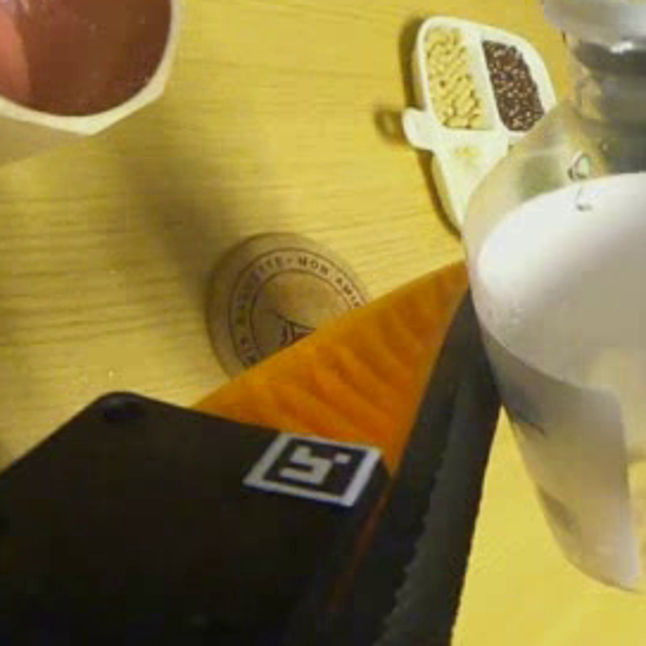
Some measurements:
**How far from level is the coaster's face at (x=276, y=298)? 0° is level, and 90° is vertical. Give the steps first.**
Normal (right, down, forward): (0.62, -0.11, -0.78)
Up: (0.63, -0.14, -0.76)
Result: 2°

